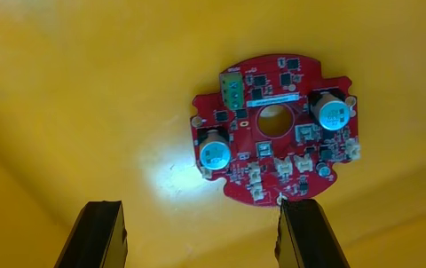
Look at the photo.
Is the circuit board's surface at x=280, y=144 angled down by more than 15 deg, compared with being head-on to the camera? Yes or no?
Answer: yes
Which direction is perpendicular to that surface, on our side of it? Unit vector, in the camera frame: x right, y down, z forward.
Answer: [0.03, 0.46, -0.89]
